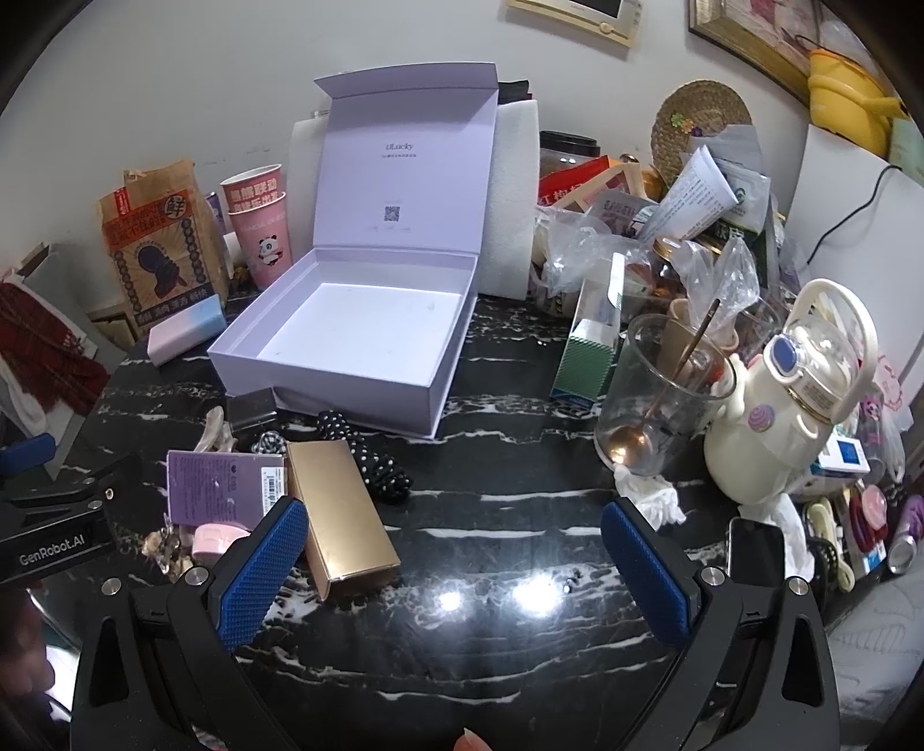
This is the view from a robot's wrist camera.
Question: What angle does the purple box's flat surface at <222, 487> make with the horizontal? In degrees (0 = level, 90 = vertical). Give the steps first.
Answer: Normal (right, down, forward): x=0.26, y=-0.29, z=-0.92
Up: x=0.03, y=-0.72, z=-0.69
Result: 31°

